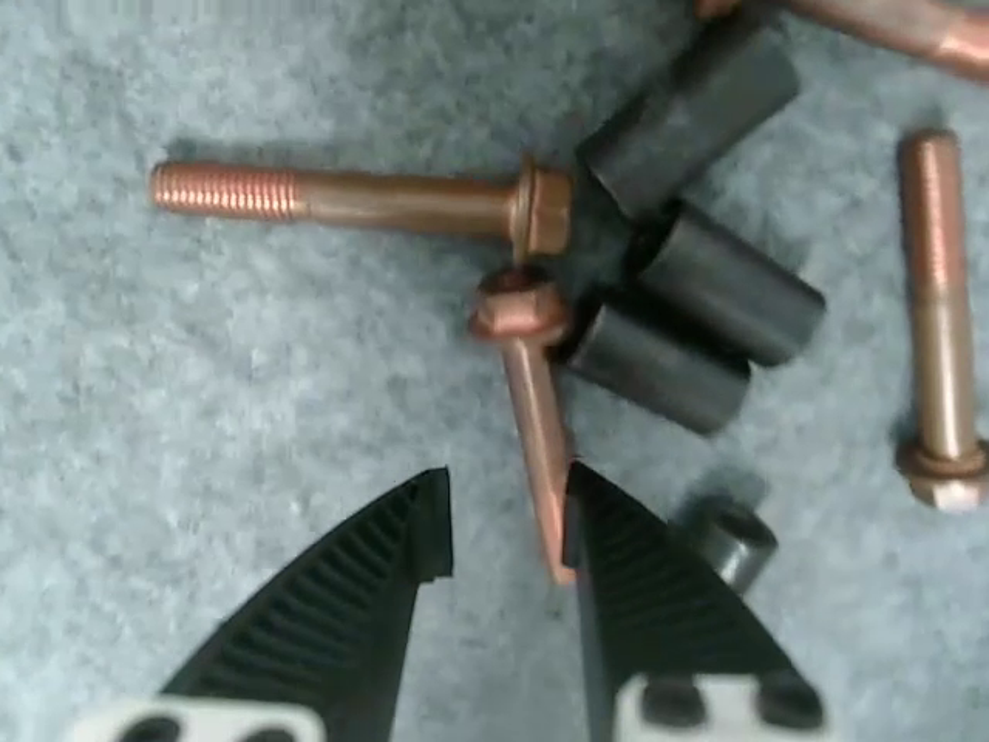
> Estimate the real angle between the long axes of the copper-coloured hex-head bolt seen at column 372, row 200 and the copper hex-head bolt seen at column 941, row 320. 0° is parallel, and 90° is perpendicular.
71°
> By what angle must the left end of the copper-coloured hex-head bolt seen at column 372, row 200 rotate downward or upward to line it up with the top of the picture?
Turn it 4° down
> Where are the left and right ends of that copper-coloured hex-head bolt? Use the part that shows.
column 150, row 183 and column 571, row 215
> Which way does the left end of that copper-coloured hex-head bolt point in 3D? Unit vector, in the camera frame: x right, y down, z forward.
[-0.99, -0.09, 0.06]
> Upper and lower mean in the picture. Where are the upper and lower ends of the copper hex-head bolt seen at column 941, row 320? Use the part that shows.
column 929, row 129 and column 952, row 509
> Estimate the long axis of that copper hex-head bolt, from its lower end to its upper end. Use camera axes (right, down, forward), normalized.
[-0.26, -0.91, -0.32]
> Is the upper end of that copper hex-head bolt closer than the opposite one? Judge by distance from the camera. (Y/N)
Y
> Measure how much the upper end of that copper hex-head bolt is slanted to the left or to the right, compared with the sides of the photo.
4° left
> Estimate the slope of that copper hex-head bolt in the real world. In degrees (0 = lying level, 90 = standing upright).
4°
